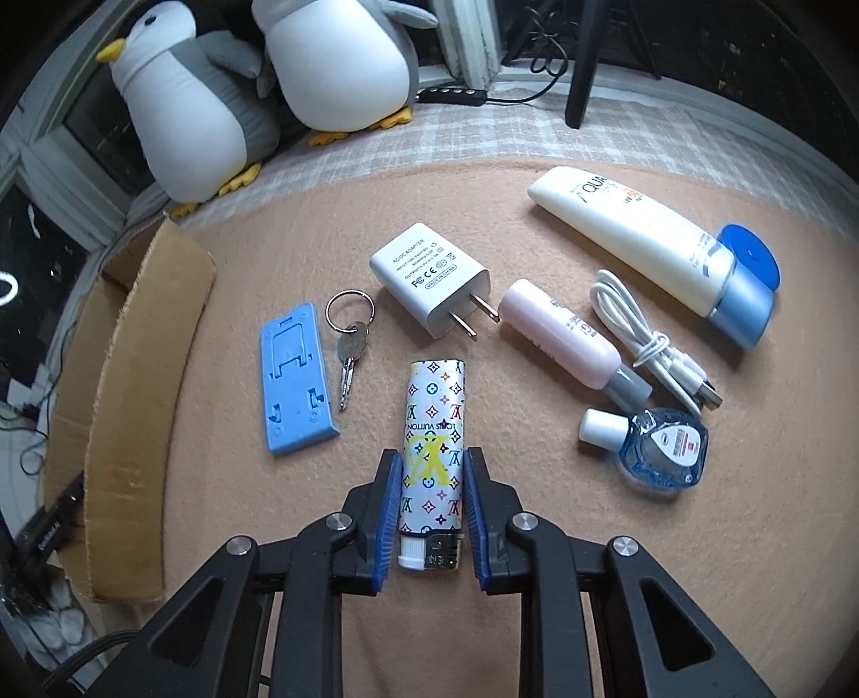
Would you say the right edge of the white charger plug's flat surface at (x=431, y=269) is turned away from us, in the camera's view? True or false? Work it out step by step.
Normal (right, down, forward): (-0.24, -0.41, -0.88)
Result: False
